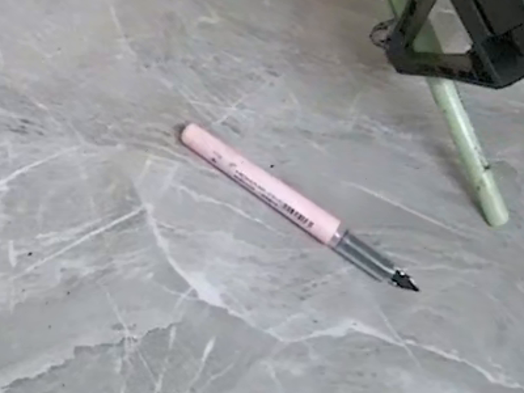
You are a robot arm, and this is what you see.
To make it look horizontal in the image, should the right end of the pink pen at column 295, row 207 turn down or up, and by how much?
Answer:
Turn it up by 35 degrees.
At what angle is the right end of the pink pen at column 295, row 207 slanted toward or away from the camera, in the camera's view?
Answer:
Away by 4 degrees.
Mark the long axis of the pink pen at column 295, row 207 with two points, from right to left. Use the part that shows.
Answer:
column 416, row 291 and column 181, row 128
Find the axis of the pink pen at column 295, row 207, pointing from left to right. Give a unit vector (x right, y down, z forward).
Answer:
(0.83, 0.55, 0.03)
